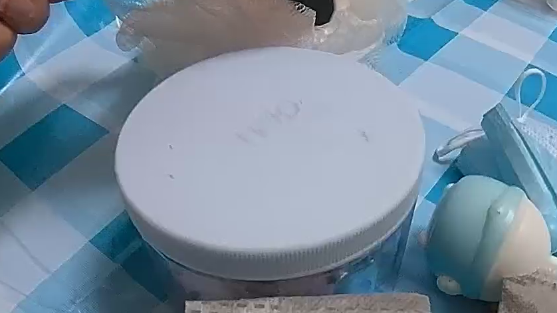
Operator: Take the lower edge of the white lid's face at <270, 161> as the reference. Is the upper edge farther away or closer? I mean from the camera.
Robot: farther away
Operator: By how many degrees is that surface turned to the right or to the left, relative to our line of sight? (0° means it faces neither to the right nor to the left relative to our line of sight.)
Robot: left by 5°
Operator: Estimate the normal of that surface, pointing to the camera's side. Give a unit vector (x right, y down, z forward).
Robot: x=-0.05, y=-0.73, z=-0.68
